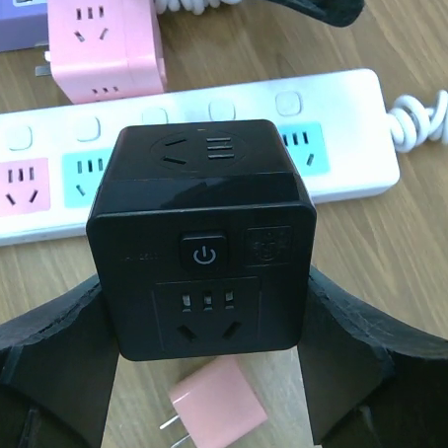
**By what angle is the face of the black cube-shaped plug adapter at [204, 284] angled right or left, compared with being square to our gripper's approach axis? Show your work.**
Normal (right, down, forward): [0.08, 0.59, -0.80]
Fingers: [0.00, -0.77, 0.63]
Result: Right by 4 degrees.

